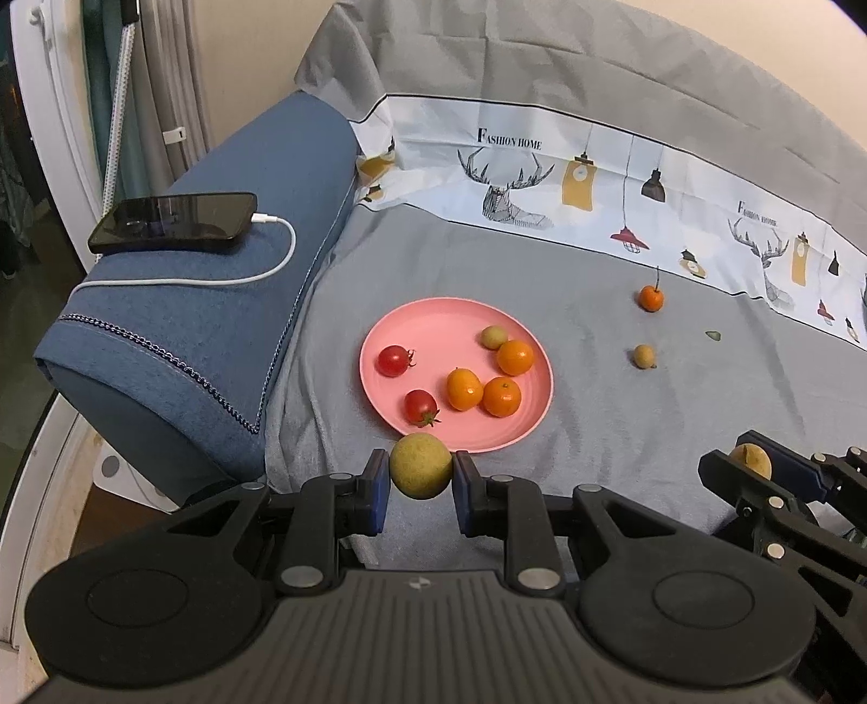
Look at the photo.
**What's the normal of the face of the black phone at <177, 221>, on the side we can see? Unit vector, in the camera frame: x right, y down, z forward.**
x=0.21, y=-0.59, z=-0.78

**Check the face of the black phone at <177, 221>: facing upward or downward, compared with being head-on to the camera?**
up

